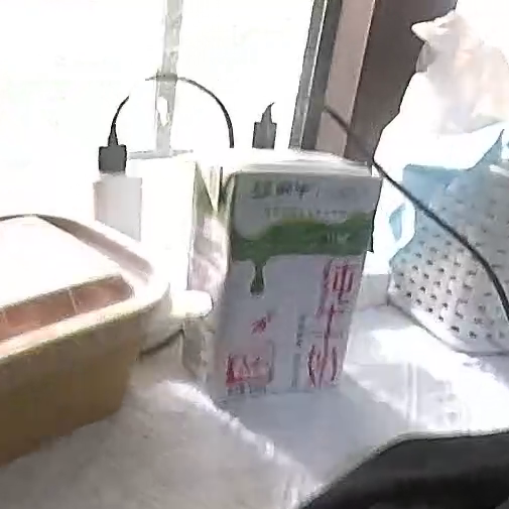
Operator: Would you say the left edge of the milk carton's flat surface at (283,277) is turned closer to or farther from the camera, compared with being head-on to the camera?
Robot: closer
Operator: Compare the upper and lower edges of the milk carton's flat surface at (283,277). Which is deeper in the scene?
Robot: lower
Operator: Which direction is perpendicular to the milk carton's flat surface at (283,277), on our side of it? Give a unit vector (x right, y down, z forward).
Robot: [0.41, 0.32, -0.86]
